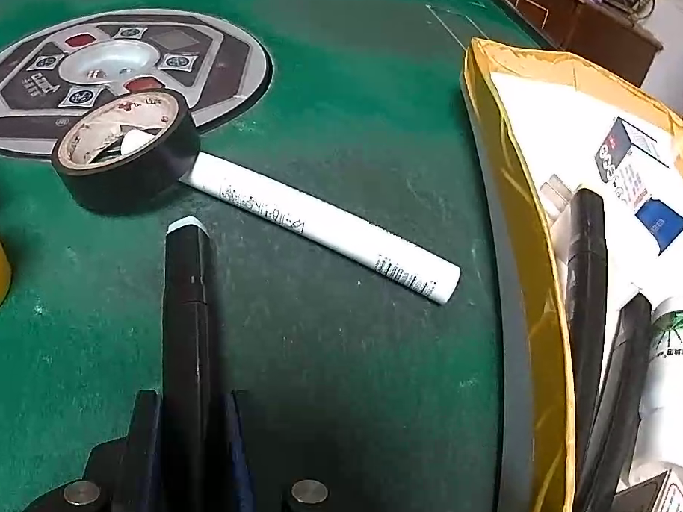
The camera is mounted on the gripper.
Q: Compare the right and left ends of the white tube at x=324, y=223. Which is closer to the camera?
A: the right end
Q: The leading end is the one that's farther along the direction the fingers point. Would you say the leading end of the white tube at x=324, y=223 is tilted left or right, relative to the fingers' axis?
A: left
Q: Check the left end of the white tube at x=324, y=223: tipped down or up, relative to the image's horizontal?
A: up
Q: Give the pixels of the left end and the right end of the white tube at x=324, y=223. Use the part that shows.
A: x=189, y=164 and x=454, y=290
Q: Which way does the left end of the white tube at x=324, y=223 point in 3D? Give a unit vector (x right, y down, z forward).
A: x=-0.89, y=-0.43, z=0.11
